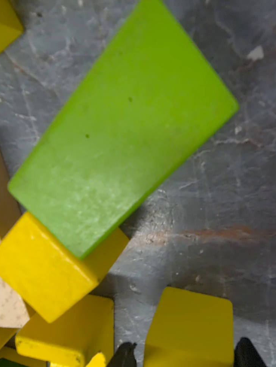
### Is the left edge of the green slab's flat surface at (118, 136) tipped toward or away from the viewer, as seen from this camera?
away

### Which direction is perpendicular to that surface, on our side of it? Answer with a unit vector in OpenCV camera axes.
(-0.30, 0.25, -0.92)

